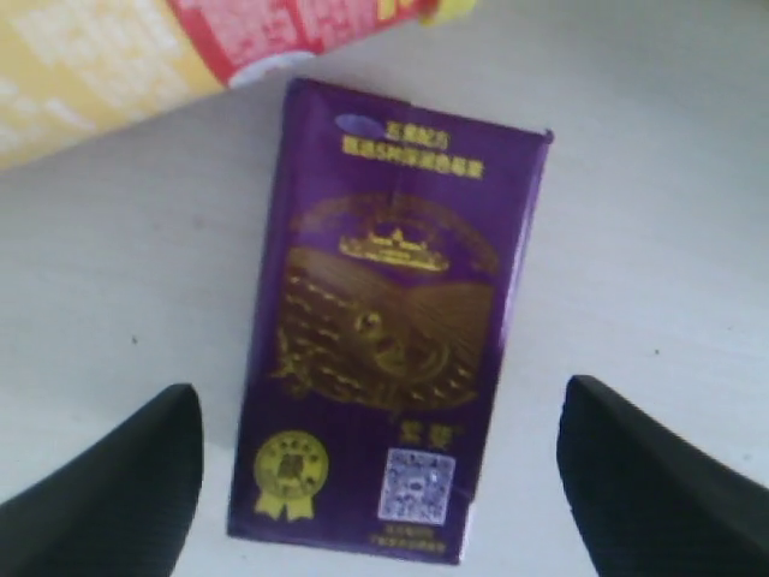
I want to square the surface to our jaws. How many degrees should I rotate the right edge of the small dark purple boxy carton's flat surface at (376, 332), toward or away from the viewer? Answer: turn it 3° toward the viewer
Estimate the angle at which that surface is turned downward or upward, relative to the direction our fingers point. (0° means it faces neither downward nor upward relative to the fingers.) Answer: 11° up
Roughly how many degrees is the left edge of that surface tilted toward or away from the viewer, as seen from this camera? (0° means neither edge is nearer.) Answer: 4° toward
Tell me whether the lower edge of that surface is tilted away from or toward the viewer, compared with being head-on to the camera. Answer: away
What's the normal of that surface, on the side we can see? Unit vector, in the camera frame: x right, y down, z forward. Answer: (0.08, 0.20, -0.98)
